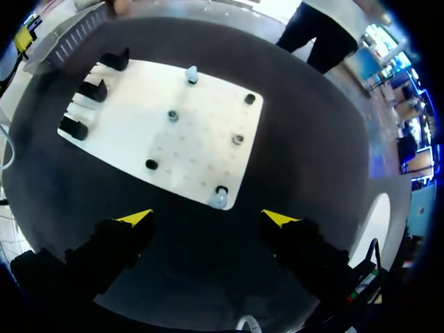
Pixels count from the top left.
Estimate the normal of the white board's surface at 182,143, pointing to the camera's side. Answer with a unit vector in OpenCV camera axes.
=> x=0.18, y=-0.10, z=-0.98
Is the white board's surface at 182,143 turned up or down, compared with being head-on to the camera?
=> up
